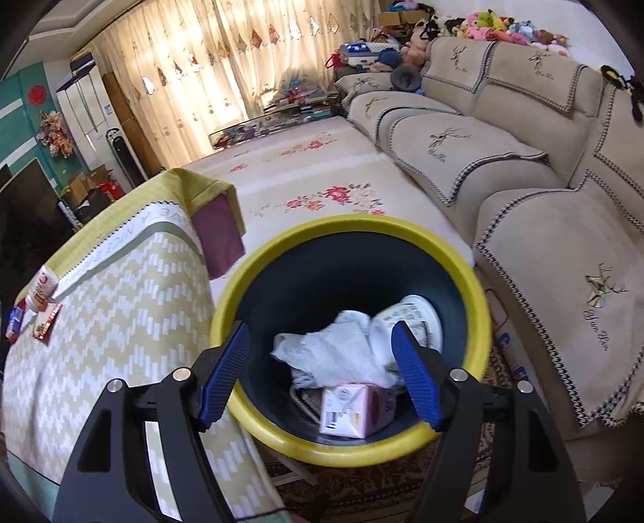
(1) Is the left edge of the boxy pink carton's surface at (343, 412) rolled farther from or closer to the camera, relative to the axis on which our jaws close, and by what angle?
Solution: 27 degrees farther from the camera.
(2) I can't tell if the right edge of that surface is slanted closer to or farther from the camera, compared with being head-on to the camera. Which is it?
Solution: Closer to the camera.
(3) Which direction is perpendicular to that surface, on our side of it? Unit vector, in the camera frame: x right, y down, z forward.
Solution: [-0.44, -0.45, -0.78]
